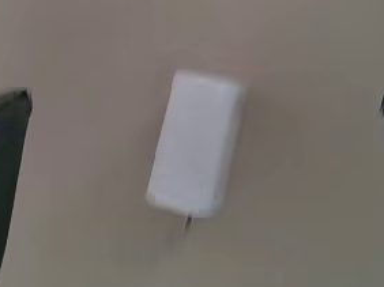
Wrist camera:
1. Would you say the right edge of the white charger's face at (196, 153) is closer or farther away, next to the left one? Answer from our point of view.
Closer
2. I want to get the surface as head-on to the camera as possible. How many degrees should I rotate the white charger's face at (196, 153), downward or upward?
Turn it 2 deg up
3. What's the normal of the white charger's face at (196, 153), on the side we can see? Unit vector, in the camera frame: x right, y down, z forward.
[-0.29, 0.02, -0.96]
